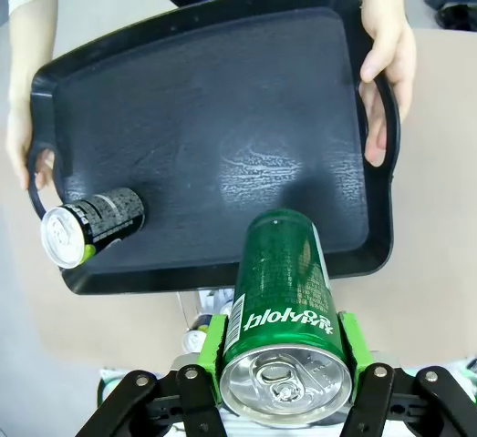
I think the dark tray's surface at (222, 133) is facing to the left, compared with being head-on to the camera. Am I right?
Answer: Yes
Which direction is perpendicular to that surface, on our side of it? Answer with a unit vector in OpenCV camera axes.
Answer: (-0.22, 0.23, -0.95)
